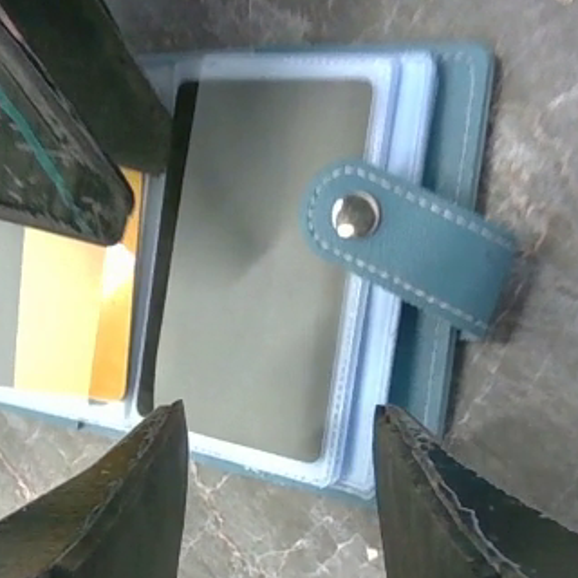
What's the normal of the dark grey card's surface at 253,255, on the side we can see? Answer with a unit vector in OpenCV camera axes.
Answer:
[-0.48, -0.10, -0.87]
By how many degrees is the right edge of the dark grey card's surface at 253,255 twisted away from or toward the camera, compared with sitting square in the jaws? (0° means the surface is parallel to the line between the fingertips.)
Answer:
toward the camera by 29 degrees
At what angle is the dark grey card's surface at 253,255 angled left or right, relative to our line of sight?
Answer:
left by 31 degrees
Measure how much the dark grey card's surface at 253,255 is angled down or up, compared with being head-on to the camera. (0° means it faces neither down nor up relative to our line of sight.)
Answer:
up by 9 degrees
